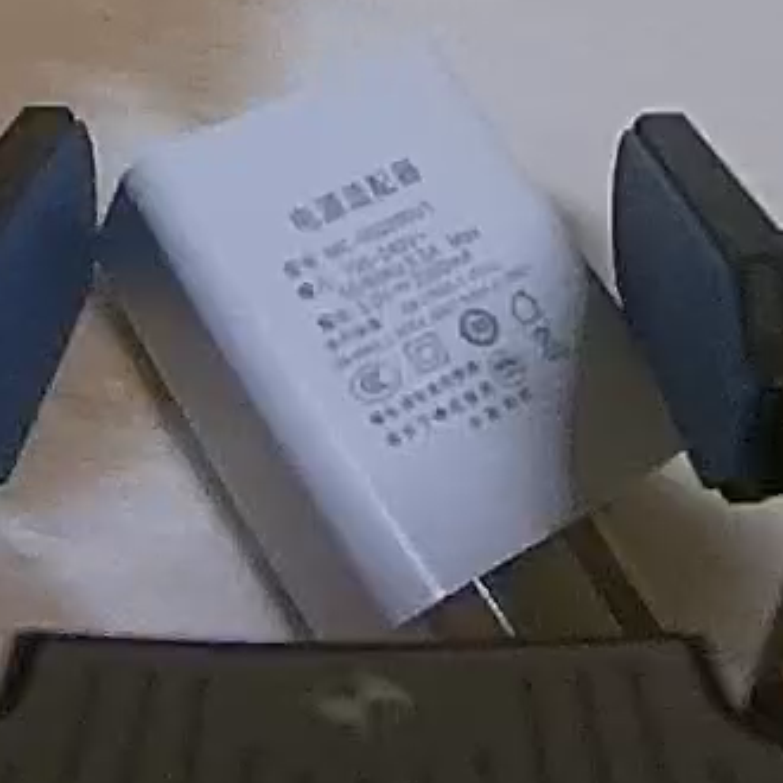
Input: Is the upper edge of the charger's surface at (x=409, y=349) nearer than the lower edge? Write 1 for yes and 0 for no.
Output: 0
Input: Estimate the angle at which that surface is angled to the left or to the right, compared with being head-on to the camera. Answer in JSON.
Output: {"direction": "right", "degrees": 15}
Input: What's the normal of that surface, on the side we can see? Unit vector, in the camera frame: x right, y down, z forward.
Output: [0.25, -0.24, -0.94]
